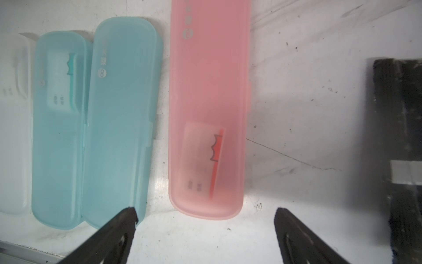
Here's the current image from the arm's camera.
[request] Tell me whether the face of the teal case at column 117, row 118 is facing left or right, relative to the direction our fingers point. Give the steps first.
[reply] Normal (right, down, forward): x=-0.13, y=0.02, z=-0.99
Fingers: x=-0.02, y=-0.45, z=0.90
Result: Left
